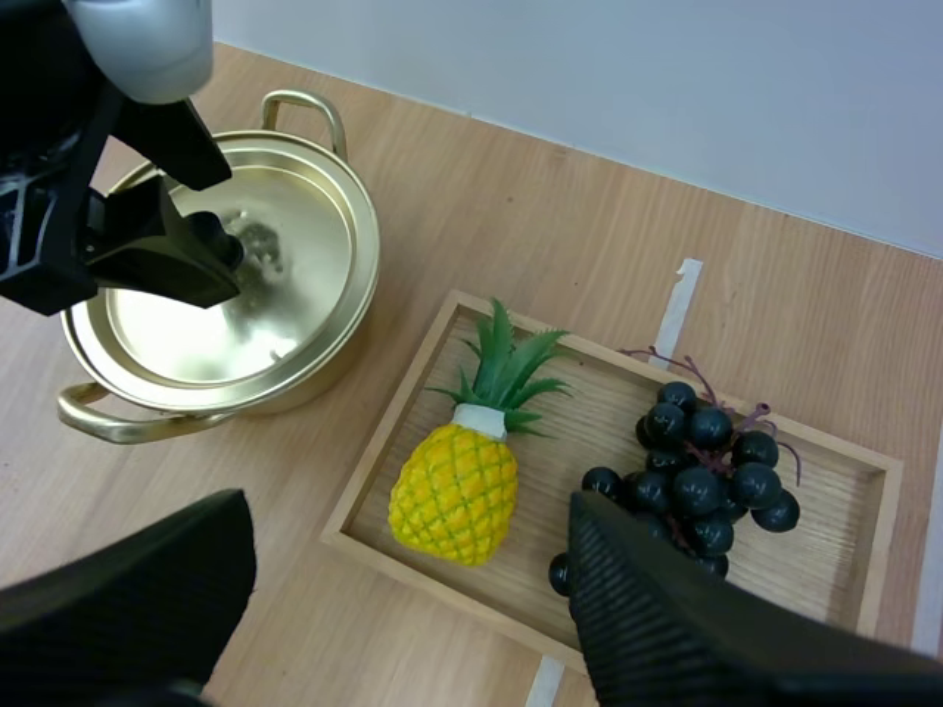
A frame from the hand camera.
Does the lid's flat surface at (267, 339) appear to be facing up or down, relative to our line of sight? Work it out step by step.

Normal (right, down, forward): (-0.06, -0.39, -0.92)
Result: Up.

